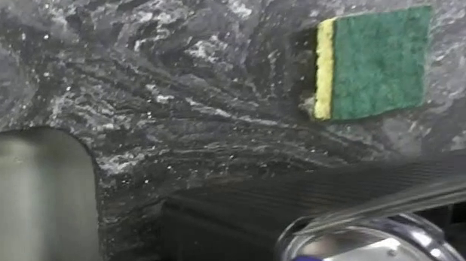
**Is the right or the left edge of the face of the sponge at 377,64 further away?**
Right.

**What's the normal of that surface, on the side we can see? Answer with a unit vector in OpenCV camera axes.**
x=0.58, y=0.01, z=-0.81

